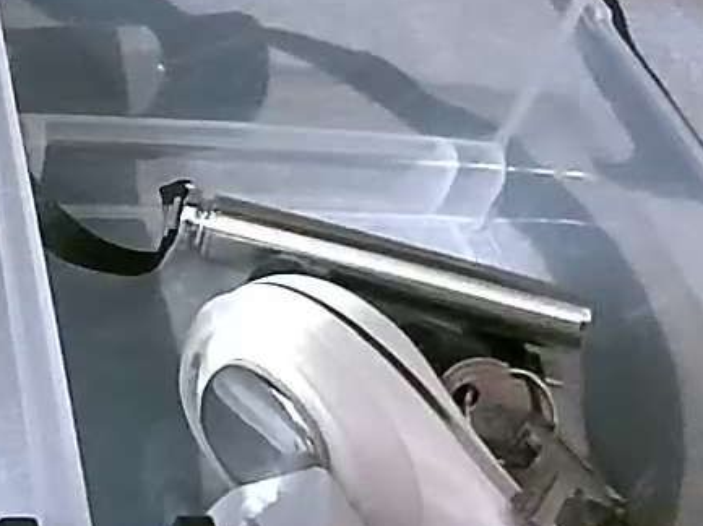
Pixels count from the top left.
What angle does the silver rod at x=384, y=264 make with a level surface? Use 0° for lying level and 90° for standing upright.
8°
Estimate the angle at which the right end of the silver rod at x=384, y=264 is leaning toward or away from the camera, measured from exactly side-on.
5° away
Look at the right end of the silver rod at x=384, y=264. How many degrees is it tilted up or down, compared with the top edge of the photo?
15° down
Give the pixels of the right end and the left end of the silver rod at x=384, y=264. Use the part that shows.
x=590, y=322 and x=176, y=210
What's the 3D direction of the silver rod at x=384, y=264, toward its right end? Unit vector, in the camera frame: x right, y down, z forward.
[0.97, 0.25, 0.04]
